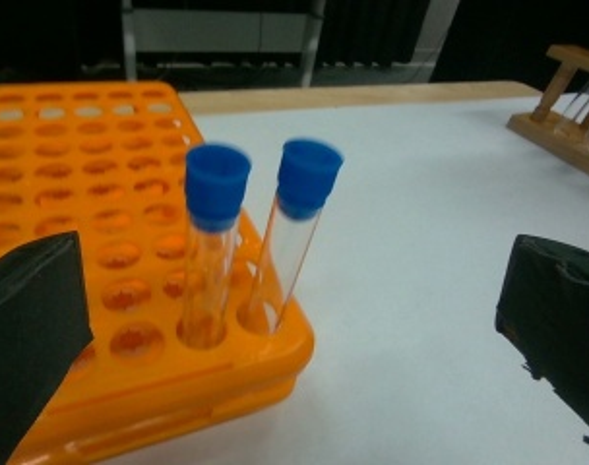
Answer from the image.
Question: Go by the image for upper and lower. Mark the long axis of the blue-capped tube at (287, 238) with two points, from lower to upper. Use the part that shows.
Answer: (258, 334) and (316, 141)

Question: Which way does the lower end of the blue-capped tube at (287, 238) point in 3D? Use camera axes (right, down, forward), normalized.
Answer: (-0.22, 0.73, 0.65)

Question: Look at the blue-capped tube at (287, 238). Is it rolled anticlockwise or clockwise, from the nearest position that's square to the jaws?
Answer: clockwise

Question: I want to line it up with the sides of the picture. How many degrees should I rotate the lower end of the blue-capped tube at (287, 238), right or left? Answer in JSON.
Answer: {"turn": "right", "degrees": 17}

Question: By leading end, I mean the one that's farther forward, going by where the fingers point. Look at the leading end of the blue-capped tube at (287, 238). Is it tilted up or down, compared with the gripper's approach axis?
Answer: down

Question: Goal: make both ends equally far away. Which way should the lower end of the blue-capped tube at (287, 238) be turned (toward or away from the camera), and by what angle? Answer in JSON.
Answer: {"turn": "toward", "degrees": 44}

